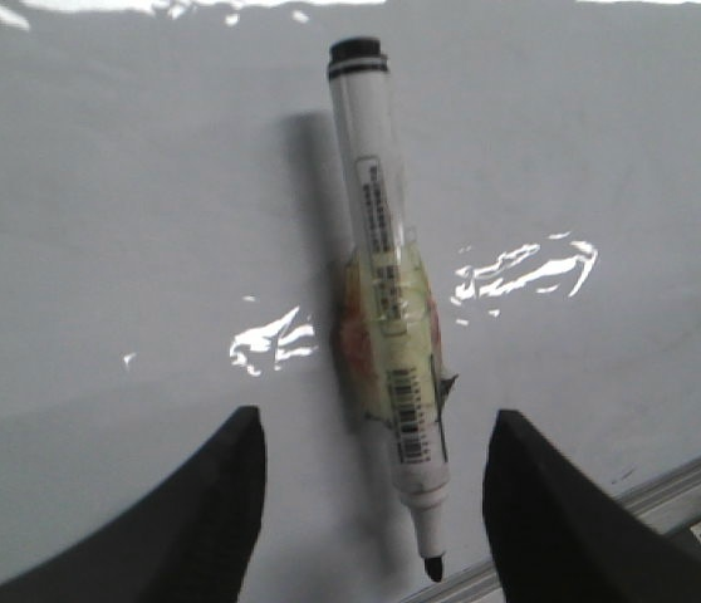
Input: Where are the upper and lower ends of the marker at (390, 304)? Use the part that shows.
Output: (349, 38) and (433, 581)
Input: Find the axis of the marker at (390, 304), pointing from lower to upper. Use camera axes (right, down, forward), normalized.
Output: (-0.16, -0.98, -0.12)
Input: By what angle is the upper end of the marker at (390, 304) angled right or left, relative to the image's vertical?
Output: left by 9°
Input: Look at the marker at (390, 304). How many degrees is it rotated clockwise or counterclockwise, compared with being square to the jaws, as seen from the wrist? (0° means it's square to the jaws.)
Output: counterclockwise by 11°
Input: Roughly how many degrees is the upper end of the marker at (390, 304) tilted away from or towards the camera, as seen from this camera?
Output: towards by 9°
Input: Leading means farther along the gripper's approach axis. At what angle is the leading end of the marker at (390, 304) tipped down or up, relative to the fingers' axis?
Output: up by 74°
